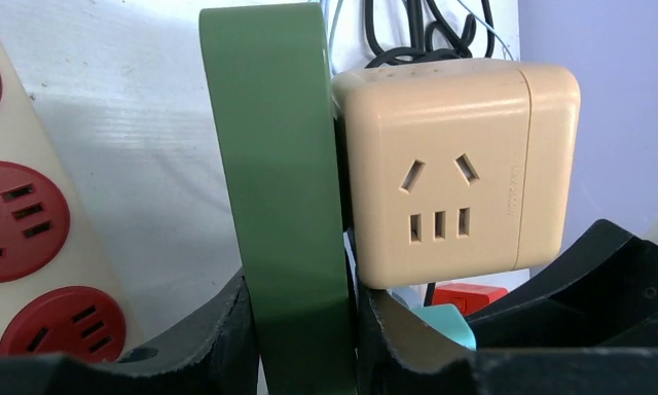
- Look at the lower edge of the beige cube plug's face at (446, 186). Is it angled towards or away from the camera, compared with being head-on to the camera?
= away
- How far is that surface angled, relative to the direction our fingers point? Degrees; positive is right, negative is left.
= 3
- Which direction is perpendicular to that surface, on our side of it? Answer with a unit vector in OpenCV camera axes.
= [0.05, 0.37, -0.93]
